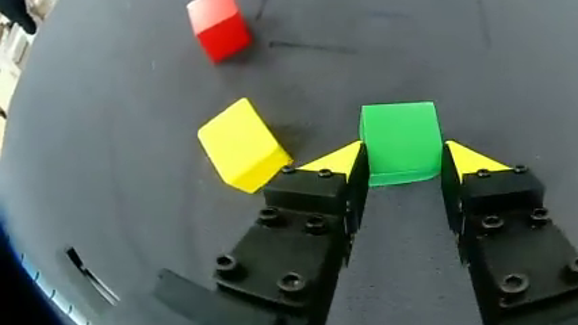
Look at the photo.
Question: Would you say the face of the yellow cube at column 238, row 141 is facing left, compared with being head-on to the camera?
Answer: Yes.

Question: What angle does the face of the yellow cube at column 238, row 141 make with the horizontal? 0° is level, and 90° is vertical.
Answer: 0 degrees.

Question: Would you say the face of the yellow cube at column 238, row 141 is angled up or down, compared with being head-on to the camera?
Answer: Up.

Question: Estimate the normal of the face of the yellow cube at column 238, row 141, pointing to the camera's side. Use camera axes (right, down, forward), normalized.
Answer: x=-0.21, y=-0.22, z=-0.95

